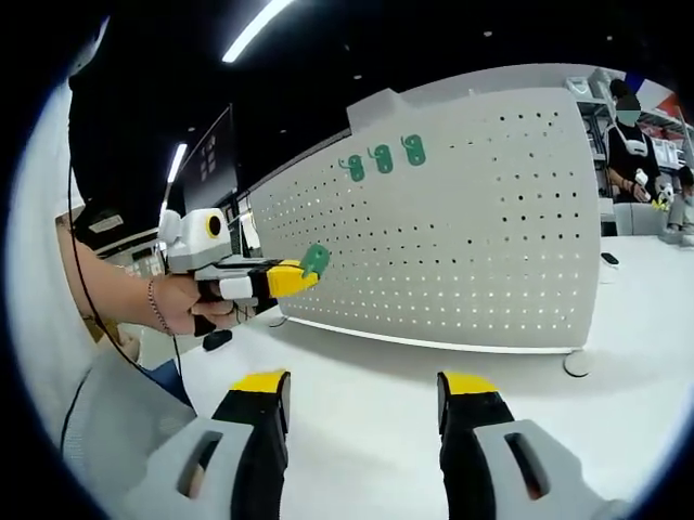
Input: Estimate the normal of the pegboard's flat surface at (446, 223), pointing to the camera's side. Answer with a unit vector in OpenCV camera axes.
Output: [-0.62, 0.29, -0.73]
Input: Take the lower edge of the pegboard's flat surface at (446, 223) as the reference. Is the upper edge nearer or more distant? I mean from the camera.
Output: Nearer.
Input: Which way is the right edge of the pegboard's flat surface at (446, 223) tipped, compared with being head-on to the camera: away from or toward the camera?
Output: Toward the camera.
